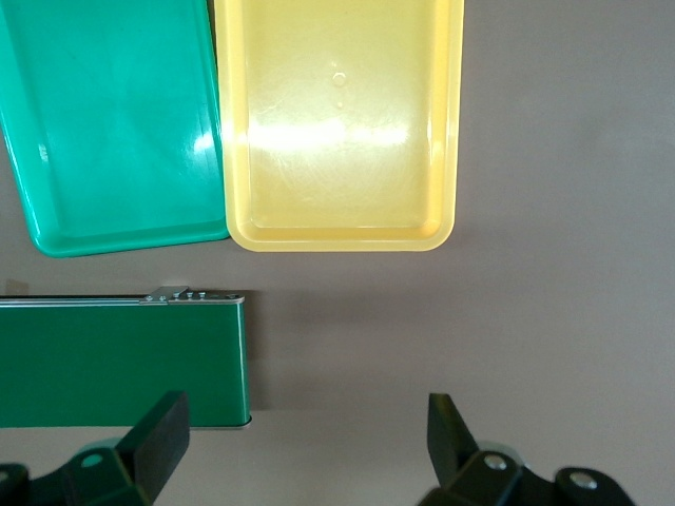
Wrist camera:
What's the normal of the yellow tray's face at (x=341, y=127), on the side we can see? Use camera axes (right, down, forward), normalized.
(-0.01, 0.19, -0.98)
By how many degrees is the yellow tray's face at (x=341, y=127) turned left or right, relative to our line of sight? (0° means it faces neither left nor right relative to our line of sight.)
0°
